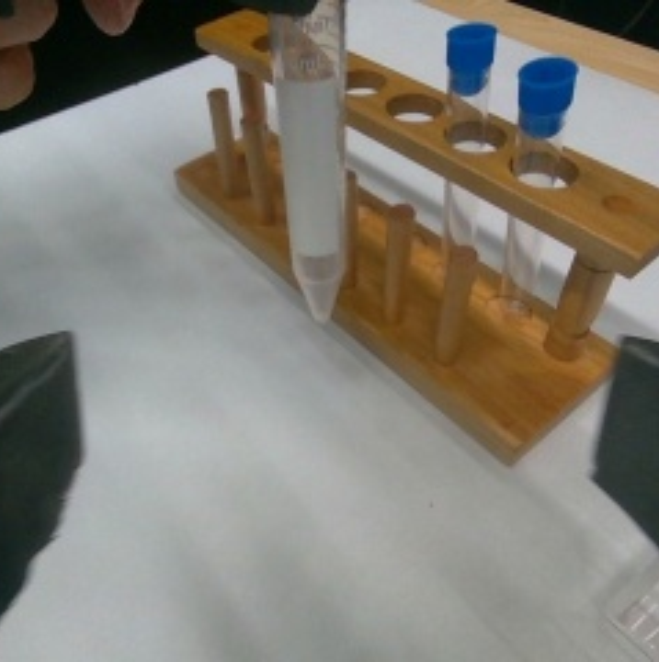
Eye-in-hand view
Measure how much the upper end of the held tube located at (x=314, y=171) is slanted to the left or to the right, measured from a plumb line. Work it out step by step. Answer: Ends: upper (x=308, y=2); lower (x=320, y=321)
Axis, lower to upper (right, down, forward): (-0.01, -0.68, -0.74)
Up: (-0.02, -0.66, -0.75)
Result: 0 degrees
